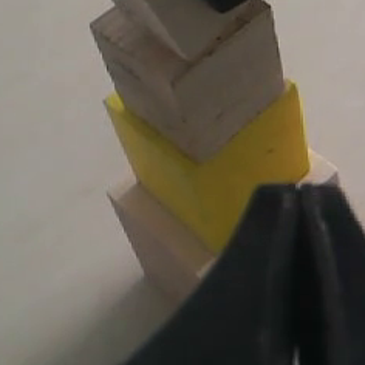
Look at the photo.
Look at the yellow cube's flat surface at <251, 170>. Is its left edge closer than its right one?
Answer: yes
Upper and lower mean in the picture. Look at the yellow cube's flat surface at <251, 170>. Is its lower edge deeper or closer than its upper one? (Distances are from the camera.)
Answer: deeper
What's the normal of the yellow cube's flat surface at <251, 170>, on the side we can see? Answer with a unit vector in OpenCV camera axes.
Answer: [0.59, 0.57, -0.57]
